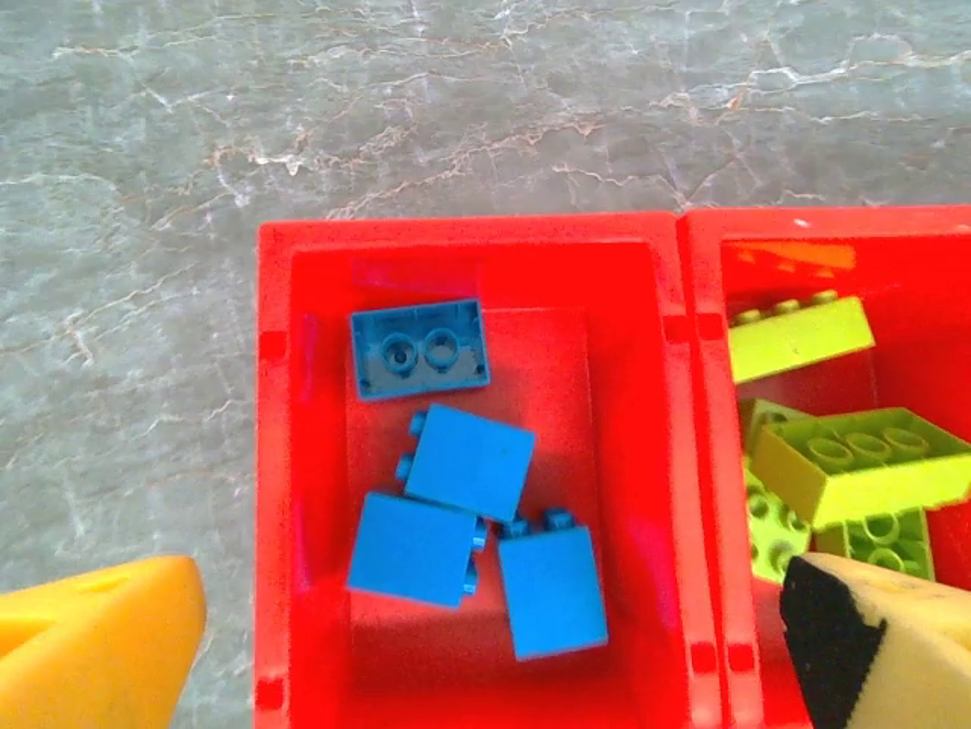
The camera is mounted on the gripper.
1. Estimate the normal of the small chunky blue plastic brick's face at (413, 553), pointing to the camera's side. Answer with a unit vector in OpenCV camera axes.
(0.07, -0.13, -0.99)
